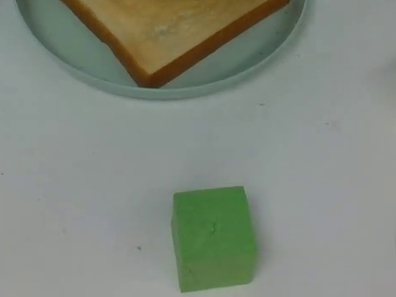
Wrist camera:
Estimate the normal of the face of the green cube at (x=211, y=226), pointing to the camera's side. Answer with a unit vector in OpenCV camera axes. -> x=0.05, y=-0.55, z=-0.84
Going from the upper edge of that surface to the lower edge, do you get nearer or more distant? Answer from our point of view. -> nearer
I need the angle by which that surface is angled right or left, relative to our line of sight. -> right by 4°
